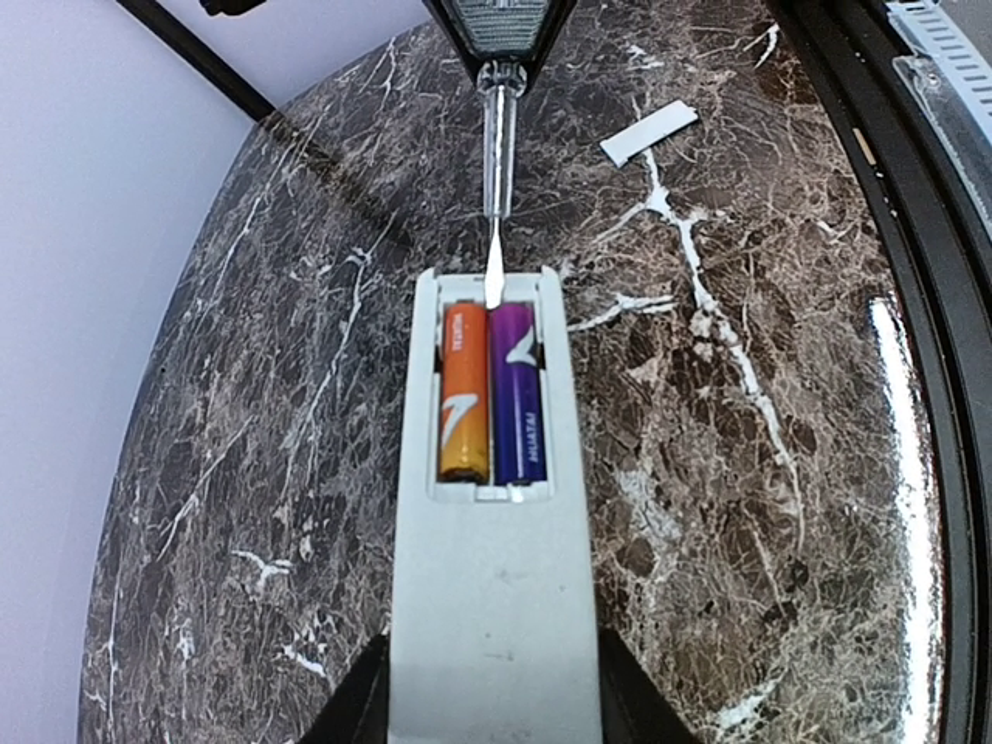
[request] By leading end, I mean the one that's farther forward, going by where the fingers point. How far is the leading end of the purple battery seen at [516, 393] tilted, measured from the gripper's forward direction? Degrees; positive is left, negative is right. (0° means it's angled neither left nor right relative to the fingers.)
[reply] 0
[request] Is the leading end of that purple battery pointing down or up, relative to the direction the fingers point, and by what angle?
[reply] Up by 32 degrees
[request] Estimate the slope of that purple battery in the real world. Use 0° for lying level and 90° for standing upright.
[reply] 5 degrees
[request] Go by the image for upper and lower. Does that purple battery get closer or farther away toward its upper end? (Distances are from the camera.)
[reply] Farther away
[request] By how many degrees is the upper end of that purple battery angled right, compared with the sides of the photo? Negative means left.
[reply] -3
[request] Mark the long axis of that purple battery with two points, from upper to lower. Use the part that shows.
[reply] [511, 304] and [521, 483]
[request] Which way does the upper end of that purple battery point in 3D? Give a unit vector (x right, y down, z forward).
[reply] x=-0.03, y=-0.83, z=0.56
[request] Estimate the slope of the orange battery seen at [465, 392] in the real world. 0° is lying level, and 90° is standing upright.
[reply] 6 degrees
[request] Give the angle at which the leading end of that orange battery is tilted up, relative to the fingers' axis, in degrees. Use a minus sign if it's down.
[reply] 32
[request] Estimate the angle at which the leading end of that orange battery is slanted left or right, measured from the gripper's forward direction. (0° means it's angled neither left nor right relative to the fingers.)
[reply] 0 degrees
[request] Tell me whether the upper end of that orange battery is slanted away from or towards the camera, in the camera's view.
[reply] Away
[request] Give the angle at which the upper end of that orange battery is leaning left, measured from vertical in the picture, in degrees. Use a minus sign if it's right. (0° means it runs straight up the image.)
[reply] 0
